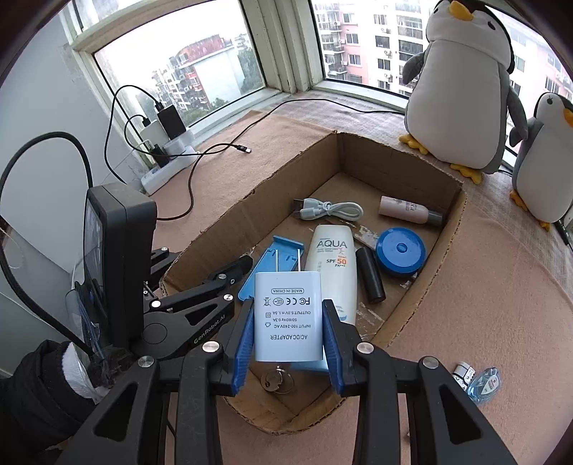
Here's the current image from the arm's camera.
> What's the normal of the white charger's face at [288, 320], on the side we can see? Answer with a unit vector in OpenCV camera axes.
(-0.05, -0.43, -0.90)
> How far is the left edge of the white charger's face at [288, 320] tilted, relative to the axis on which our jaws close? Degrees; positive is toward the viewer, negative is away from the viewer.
-3
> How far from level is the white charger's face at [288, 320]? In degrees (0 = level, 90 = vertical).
13 degrees.
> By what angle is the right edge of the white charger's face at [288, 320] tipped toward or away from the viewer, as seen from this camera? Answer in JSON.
{"direction": "toward", "degrees": 2}
